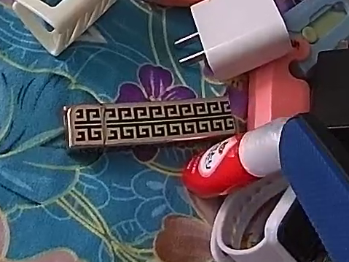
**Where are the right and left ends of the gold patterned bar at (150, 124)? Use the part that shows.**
(237, 117) and (63, 127)

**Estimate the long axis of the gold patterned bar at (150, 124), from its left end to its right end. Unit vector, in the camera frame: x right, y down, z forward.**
(0.94, -0.06, 0.34)

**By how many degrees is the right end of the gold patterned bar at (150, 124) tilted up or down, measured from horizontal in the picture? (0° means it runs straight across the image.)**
up by 3°

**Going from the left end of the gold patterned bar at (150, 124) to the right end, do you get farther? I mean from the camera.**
yes

